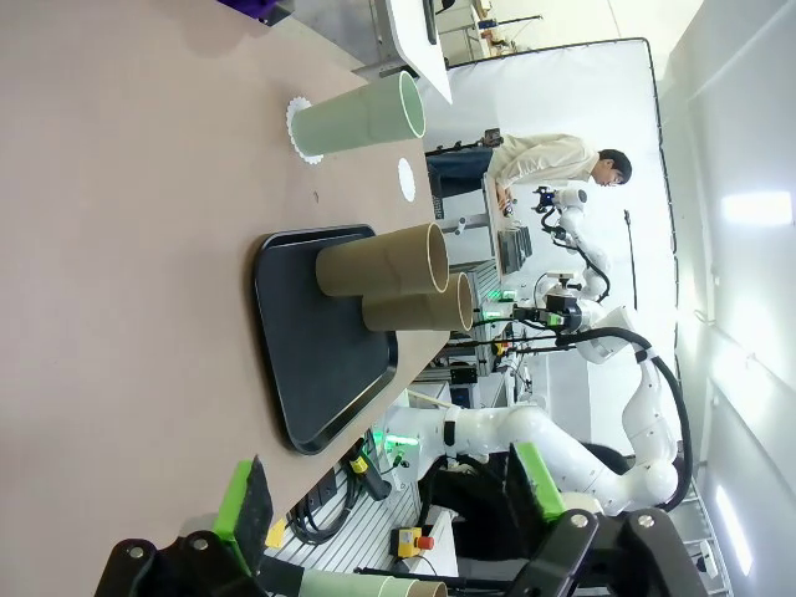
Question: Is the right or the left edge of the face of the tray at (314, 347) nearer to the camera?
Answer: Left

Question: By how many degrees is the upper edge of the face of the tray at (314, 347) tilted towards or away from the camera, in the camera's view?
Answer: Away by 5°

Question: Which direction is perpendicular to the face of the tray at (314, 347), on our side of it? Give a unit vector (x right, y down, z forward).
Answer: x=0.92, y=-0.09, z=-0.37

